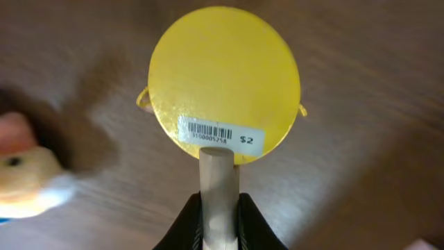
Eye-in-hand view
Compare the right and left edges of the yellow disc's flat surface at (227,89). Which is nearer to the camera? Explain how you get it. Normal (right, down, forward): (-0.21, 0.26, -0.94)
Result: The right edge.
